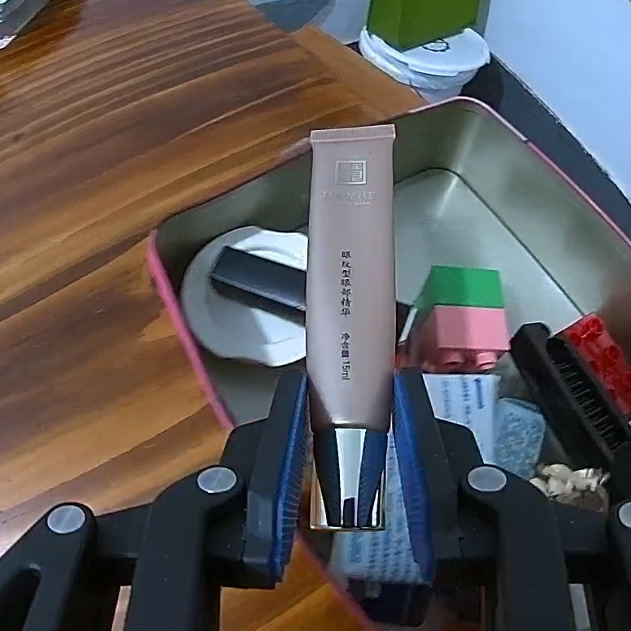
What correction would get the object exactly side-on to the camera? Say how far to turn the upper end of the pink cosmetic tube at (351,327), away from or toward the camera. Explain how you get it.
Ends: upper (354,124); lower (347,530)
Axis, lower to upper (right, down, forward): x=0.05, y=-0.90, z=0.42
Result: turn it 29° toward the camera
